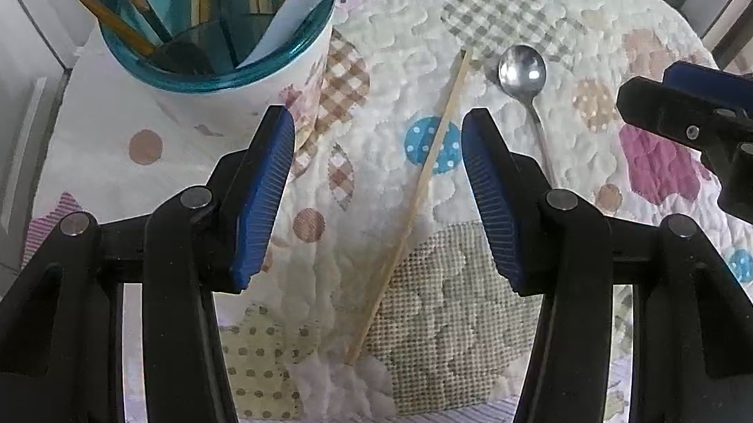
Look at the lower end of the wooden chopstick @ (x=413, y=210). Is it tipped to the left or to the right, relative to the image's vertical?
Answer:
left
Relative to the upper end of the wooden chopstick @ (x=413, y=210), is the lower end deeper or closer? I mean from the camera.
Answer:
closer
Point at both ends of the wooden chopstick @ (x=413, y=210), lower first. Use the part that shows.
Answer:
(x=347, y=364) and (x=468, y=50)
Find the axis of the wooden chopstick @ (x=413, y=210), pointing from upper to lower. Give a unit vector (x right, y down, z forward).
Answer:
(-0.36, 0.89, -0.28)
